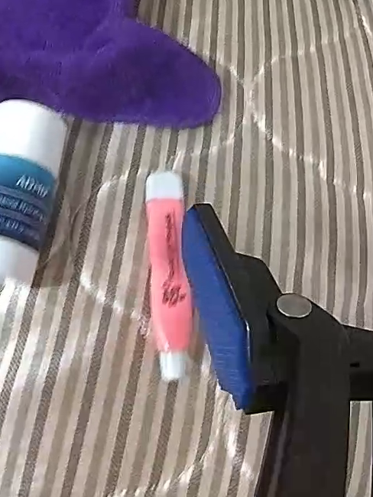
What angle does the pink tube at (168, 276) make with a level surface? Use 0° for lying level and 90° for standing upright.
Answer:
4°.
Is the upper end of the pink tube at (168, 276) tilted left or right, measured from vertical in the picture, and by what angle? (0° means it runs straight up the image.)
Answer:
3° left.
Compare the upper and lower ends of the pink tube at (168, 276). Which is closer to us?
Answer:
Lower.
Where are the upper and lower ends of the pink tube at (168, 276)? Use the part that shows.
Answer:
(161, 171) and (173, 381)
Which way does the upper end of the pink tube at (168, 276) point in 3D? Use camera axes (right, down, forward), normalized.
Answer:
[-0.09, -0.97, 0.21]
